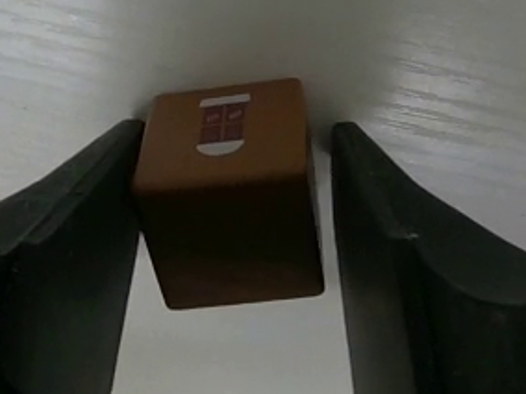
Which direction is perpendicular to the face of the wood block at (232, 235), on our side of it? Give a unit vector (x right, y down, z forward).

[-0.04, 0.62, -0.78]

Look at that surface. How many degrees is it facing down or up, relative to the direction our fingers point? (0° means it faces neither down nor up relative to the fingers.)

23 deg up

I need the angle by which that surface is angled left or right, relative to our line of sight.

5 deg left

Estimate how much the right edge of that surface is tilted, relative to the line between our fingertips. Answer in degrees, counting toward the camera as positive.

2

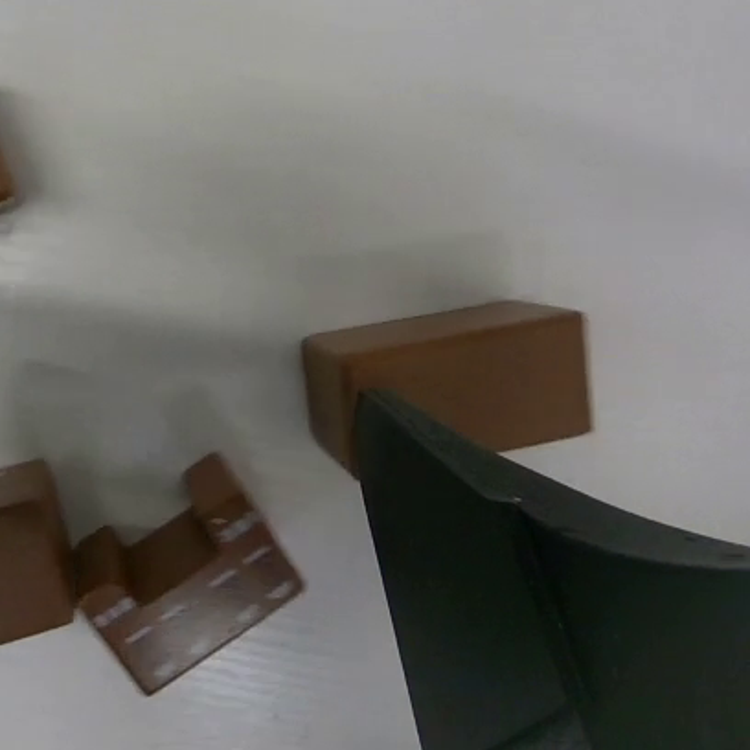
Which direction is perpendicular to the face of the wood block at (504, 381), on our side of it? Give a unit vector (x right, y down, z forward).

[0.37, 0.21, -0.91]

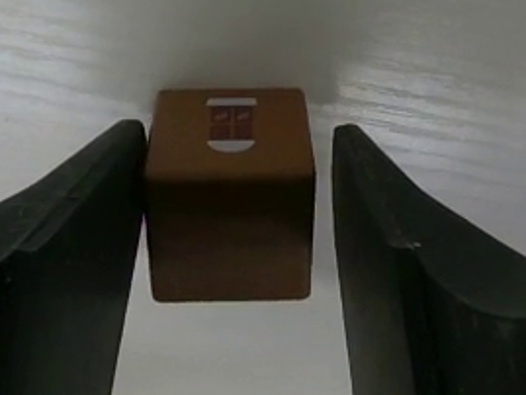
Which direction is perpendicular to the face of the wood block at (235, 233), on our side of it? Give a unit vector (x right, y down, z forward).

[0.05, 0.54, -0.84]

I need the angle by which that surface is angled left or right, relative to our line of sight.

1 deg right

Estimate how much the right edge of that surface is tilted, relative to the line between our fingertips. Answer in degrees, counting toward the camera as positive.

-4

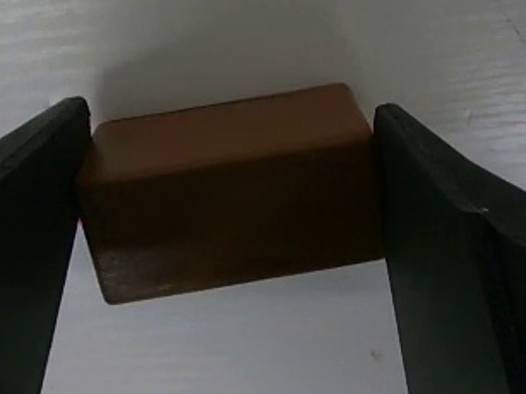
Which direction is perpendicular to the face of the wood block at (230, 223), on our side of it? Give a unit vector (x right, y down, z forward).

[0.07, 0.46, -0.88]

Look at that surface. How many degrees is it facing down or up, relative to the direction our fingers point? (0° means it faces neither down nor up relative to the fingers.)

36 deg up

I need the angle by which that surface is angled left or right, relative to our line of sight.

1 deg right

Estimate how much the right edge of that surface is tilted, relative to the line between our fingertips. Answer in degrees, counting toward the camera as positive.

-4

